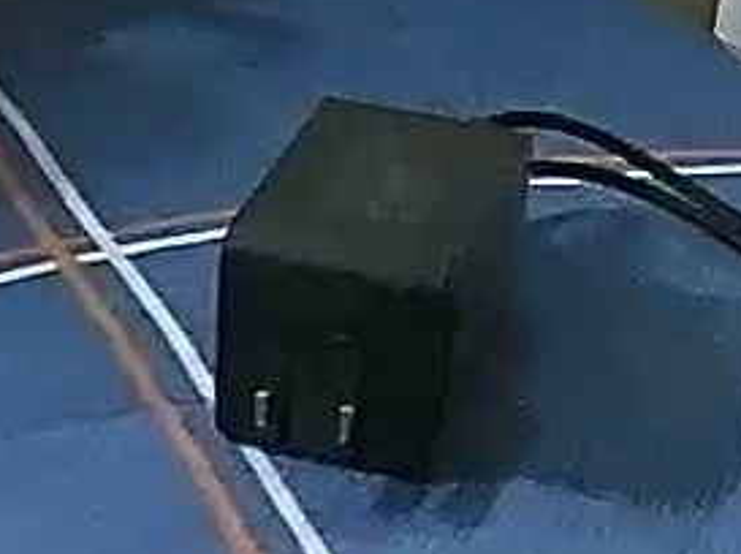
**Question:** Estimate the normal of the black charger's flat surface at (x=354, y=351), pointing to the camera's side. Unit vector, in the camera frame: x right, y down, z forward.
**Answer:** [-0.21, 0.44, -0.87]

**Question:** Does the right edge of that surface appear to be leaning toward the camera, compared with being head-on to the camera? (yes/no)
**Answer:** yes

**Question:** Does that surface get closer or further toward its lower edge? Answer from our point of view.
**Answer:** further

